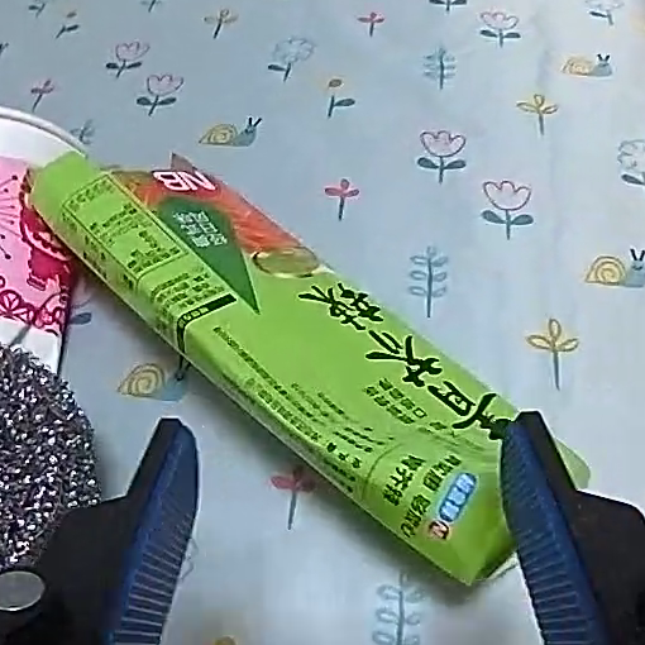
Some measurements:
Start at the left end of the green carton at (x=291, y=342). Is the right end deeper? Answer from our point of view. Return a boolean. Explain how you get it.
Ends: right (x=529, y=530); left (x=60, y=144)
Axis, left to right (right, down, forward): x=0.70, y=0.55, z=-0.46
Result: false
